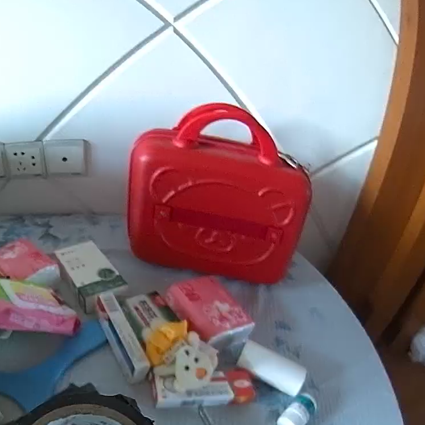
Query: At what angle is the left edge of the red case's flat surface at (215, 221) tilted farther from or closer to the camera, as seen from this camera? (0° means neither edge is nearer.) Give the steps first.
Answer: Normal (right, down, forward): [0.03, 0.42, -0.91]
Result: 2 degrees closer to the camera
